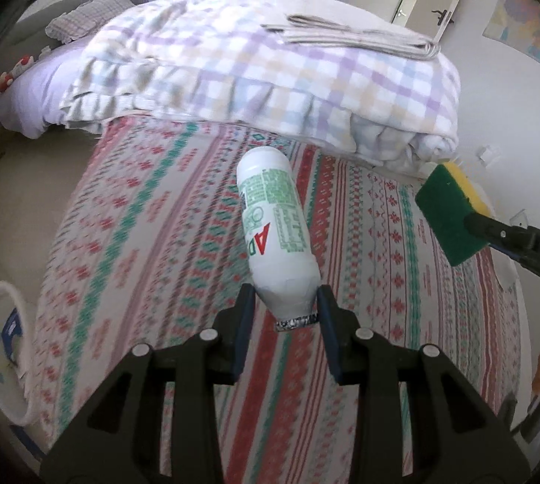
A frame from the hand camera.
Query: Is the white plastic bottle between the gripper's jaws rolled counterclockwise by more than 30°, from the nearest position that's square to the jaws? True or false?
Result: false
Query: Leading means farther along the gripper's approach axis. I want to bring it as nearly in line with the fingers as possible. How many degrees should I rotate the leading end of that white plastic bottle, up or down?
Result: turn it 52° down
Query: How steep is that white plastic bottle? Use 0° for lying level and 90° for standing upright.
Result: 4°
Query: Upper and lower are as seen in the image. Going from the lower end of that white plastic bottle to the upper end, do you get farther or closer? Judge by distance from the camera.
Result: farther
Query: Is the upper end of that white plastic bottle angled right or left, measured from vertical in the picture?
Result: left
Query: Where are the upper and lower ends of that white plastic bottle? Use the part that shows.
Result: (x=259, y=146) and (x=295, y=328)
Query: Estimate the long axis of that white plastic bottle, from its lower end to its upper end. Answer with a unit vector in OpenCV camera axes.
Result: [-0.17, -0.92, 0.37]
